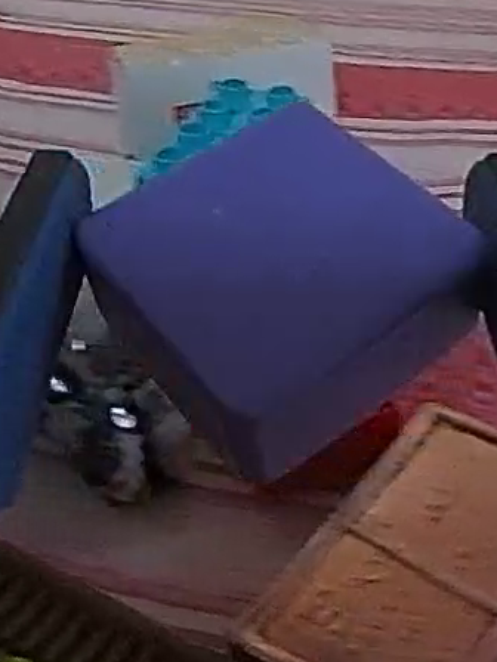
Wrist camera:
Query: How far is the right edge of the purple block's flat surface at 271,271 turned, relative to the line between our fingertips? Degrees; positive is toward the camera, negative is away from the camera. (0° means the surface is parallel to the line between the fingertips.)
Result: 3
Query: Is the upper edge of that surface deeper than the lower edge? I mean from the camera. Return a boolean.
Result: True
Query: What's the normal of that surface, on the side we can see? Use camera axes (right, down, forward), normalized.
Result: [-0.07, -0.49, -0.87]
